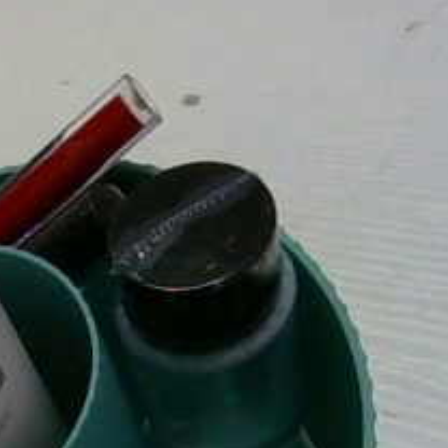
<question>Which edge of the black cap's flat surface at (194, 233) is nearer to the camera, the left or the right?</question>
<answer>Right</answer>
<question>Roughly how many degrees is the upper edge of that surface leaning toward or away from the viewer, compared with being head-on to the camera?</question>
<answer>Away by 39°</answer>
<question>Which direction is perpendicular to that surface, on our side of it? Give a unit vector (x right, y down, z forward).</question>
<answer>[-0.13, -0.63, -0.77]</answer>
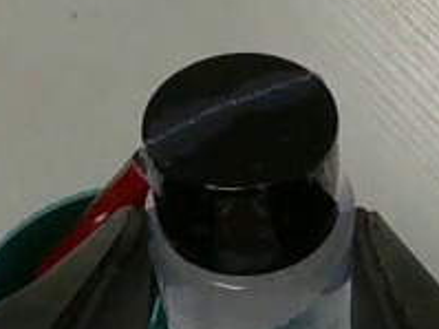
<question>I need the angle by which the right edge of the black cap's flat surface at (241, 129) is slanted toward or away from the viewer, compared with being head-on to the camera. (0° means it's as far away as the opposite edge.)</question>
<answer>Toward by 1°</answer>
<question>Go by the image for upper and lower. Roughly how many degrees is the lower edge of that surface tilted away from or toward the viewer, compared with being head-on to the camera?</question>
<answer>Toward by 42°</answer>
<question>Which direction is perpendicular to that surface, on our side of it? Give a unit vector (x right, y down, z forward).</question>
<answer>[-0.03, -0.64, -0.77]</answer>
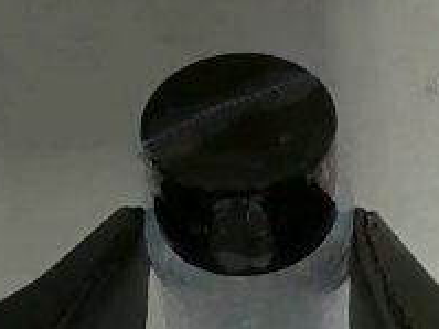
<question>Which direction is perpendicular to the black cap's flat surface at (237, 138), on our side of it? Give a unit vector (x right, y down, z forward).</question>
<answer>[-0.10, -0.55, -0.83]</answer>
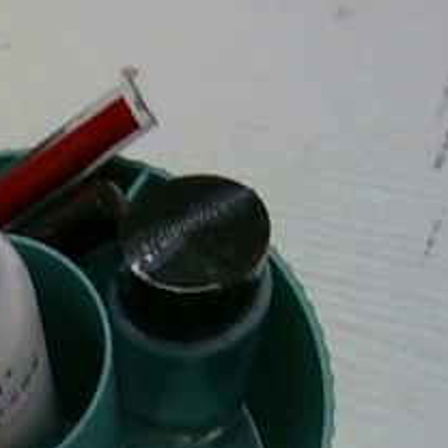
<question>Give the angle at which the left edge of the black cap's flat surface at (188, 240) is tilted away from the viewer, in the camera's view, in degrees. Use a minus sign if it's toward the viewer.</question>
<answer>-1</answer>
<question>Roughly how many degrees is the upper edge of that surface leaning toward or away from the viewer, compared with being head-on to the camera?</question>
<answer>Away by 33°</answer>
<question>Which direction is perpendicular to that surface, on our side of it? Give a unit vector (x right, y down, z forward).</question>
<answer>[0.05, -0.56, -0.83]</answer>
